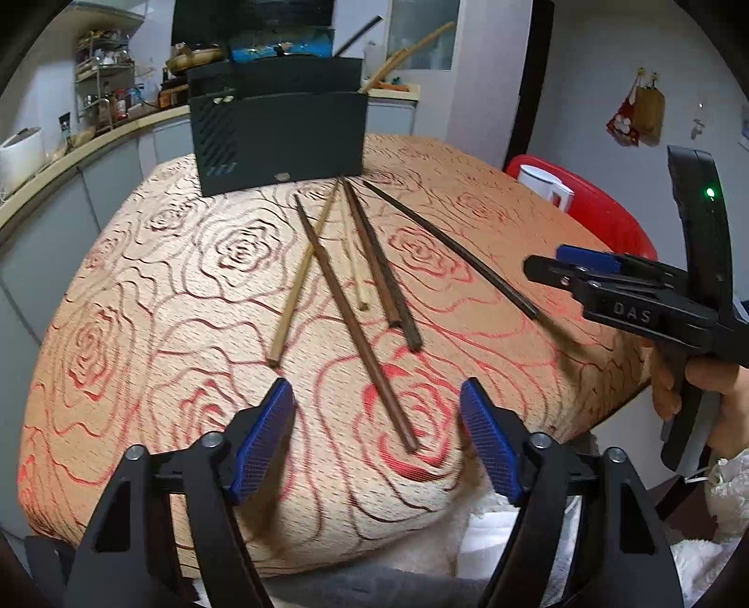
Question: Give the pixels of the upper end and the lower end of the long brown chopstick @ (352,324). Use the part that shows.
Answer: (293,194) and (415,451)

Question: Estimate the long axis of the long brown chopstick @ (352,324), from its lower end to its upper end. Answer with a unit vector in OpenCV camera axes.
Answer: [-0.38, -0.66, 0.65]

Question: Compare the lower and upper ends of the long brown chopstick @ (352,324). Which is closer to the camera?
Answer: the lower end

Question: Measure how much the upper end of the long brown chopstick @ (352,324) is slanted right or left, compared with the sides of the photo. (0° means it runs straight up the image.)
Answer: left by 25 degrees

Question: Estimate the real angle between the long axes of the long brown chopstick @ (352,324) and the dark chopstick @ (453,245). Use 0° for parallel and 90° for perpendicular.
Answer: 9 degrees

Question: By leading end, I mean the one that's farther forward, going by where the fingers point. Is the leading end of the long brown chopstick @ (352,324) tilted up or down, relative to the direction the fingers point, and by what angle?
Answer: up by 31 degrees

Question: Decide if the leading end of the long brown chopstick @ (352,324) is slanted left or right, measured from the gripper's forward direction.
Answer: left

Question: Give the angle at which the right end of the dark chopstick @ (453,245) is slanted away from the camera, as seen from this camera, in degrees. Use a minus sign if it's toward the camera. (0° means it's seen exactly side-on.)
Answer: -39

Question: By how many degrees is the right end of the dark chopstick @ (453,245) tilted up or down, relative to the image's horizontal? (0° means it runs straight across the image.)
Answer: down by 38 degrees

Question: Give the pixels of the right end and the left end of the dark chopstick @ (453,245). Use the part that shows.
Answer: (538,317) and (361,181)

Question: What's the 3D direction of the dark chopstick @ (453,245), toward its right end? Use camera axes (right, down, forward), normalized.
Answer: [0.51, 0.62, -0.59]

